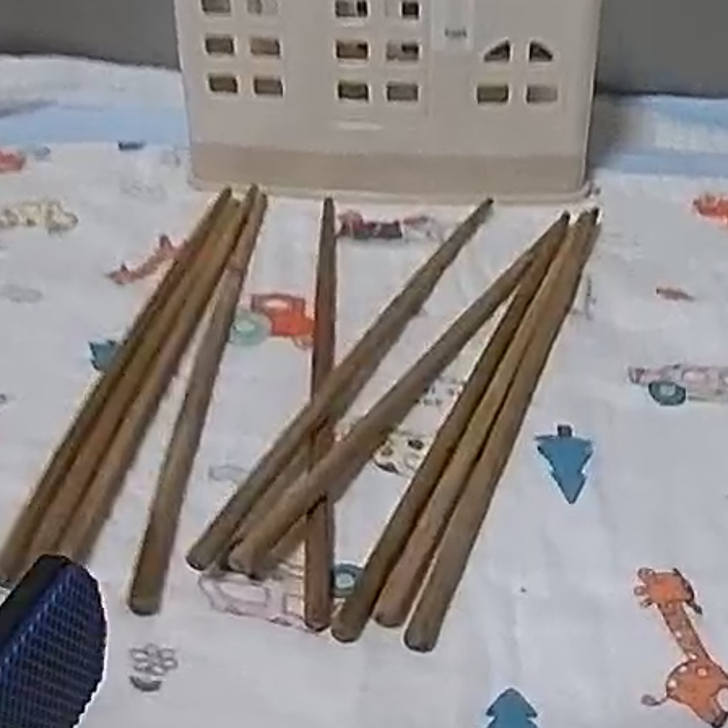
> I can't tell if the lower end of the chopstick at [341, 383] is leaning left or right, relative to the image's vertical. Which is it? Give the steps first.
Ends: lower [192, 566]; upper [491, 200]
Result: Left.
